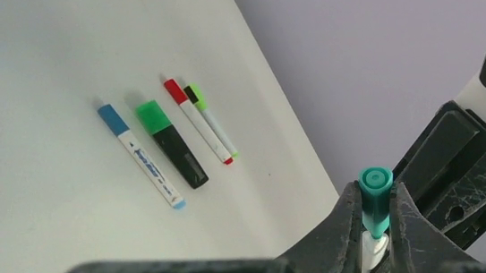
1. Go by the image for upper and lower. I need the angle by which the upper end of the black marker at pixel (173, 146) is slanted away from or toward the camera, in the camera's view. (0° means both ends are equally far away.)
0 deg.
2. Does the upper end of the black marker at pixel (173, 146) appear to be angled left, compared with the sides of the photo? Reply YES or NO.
YES
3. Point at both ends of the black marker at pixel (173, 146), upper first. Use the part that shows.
(142, 104) and (202, 184)
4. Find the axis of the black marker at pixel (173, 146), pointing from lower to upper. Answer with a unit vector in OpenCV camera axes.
x=-0.55, y=-0.84, z=-0.06
